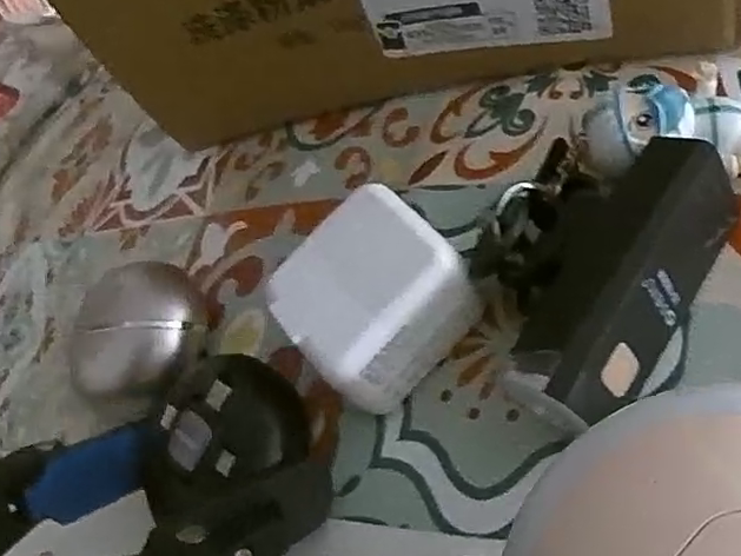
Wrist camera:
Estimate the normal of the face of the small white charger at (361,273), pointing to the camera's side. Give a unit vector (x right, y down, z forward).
x=-0.45, y=-0.47, z=-0.75
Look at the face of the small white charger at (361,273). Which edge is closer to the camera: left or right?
the right edge
